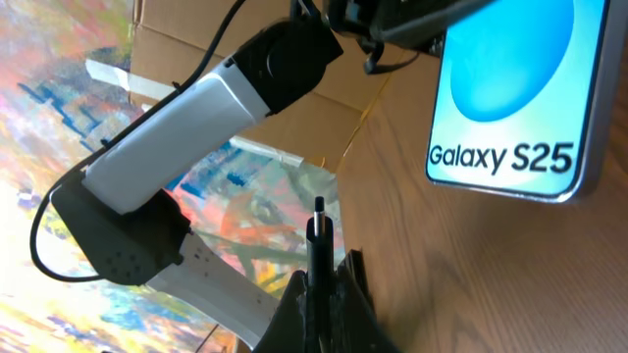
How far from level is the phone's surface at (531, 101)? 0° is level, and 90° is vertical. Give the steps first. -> Normal (right, down, forward): [-0.95, -0.13, -0.28]
Up: [-0.92, -0.30, -0.25]
Result: 10°
